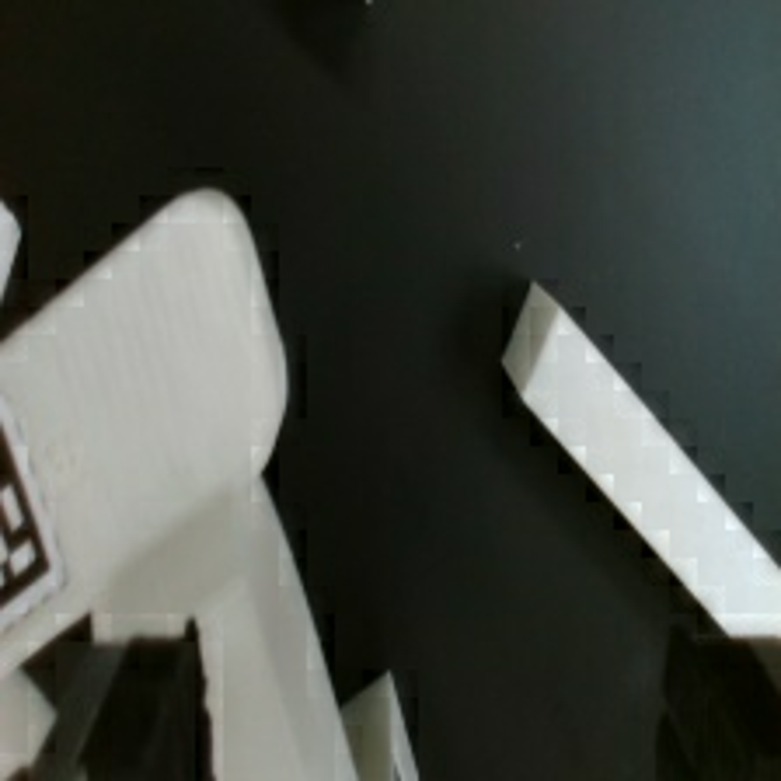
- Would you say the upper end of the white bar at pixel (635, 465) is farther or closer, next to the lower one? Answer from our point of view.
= closer
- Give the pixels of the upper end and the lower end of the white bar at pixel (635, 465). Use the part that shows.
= (515, 327) and (779, 631)
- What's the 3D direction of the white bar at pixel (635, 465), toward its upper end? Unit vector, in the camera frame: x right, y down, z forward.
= (-0.84, -0.51, -0.18)
